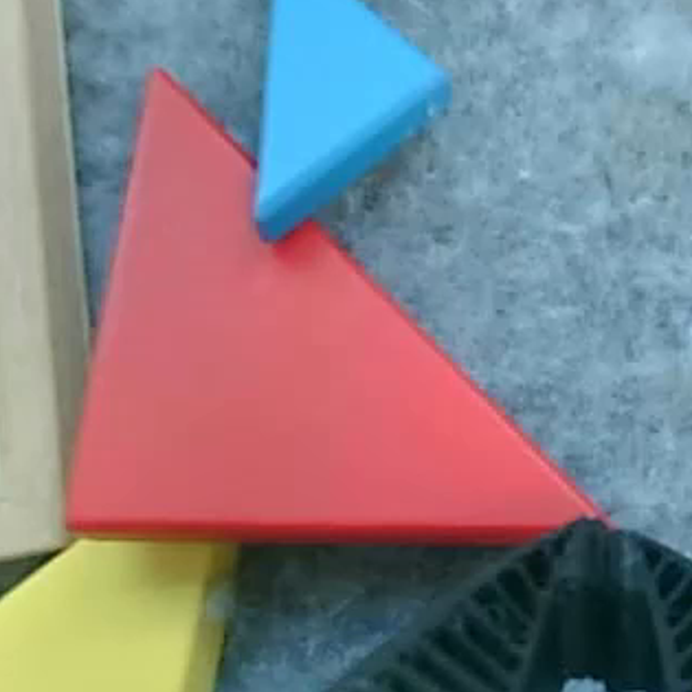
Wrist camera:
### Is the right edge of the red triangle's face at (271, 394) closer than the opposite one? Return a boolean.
True

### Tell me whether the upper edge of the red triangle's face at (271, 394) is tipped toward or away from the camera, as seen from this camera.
Away.

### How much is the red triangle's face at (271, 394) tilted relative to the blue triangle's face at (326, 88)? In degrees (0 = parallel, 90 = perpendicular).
1°.

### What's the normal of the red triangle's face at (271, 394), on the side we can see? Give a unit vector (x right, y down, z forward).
x=-0.26, y=-0.31, z=-0.92

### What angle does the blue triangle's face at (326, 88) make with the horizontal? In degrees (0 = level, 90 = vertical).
13°.

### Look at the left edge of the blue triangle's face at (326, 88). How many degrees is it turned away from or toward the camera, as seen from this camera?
Away by 16°.

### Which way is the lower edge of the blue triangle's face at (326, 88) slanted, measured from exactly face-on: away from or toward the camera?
Toward.

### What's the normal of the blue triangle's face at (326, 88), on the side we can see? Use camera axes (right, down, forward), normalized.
x=-0.24, y=-0.31, z=-0.92

